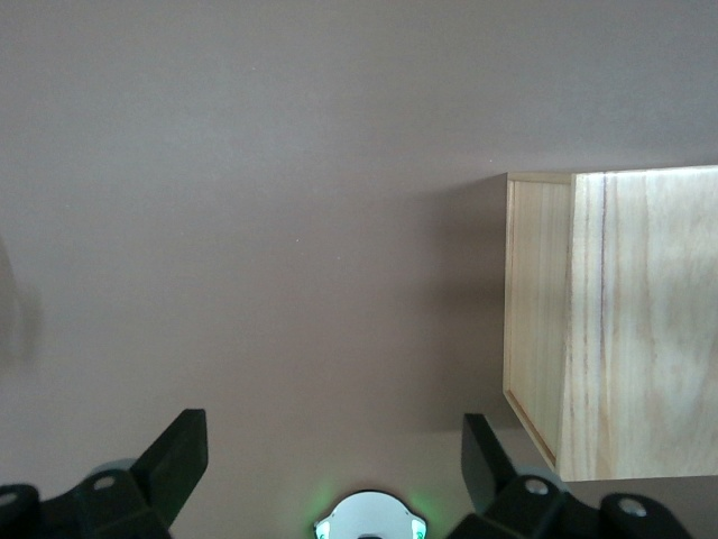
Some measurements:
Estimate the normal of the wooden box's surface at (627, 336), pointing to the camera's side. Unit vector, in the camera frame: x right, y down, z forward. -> x=-0.02, y=0.22, z=-0.98
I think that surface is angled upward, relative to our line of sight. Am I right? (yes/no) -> No.
